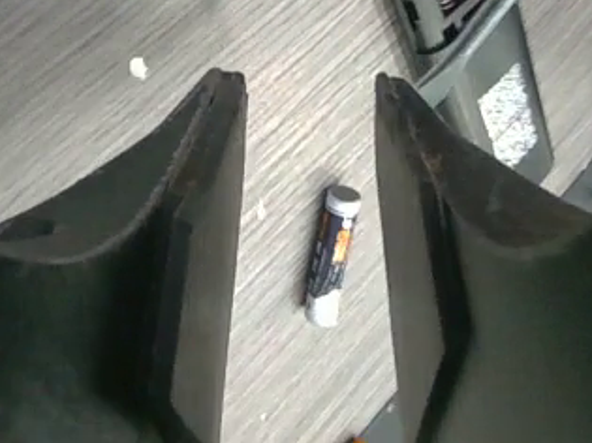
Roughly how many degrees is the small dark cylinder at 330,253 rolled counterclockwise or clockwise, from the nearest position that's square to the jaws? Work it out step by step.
Ends: upper 345,185; lower 313,325
Axis, lower to upper (right, down, forward): x=0.19, y=-0.86, z=-0.47
Fingers: x=0.01, y=-0.92, z=0.39
Result: 15 degrees clockwise

